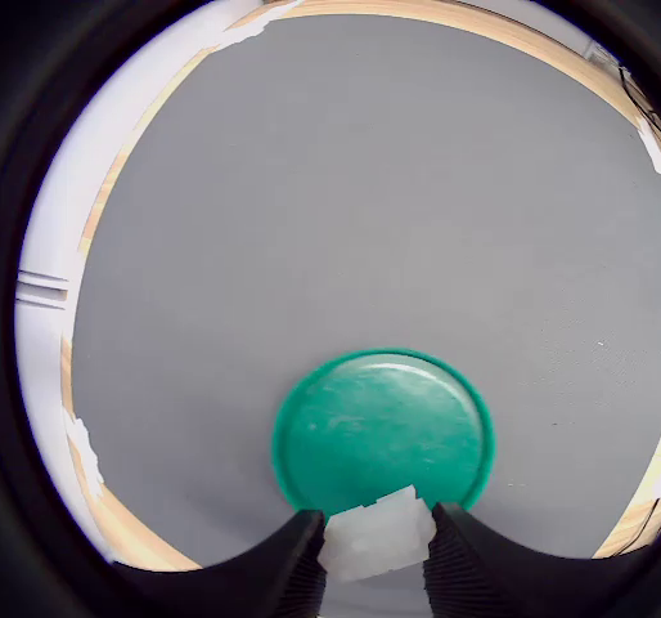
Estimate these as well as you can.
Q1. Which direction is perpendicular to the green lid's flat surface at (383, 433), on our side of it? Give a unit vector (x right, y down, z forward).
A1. (-0.17, -0.09, -0.98)

